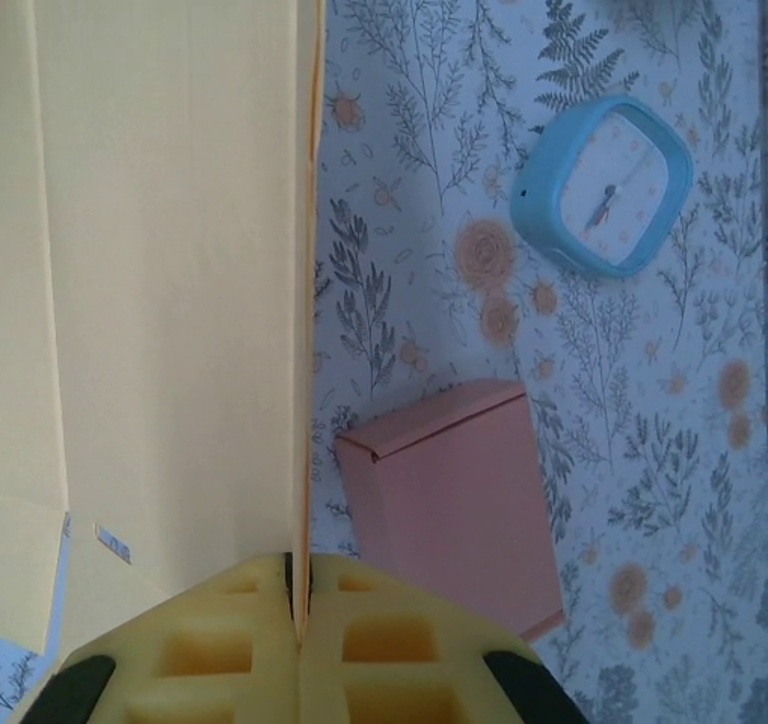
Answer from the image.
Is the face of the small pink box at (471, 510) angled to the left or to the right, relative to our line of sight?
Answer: Right
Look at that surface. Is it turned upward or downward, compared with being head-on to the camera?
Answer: Down
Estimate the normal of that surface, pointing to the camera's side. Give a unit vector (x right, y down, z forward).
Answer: [0.51, 0.09, -0.85]
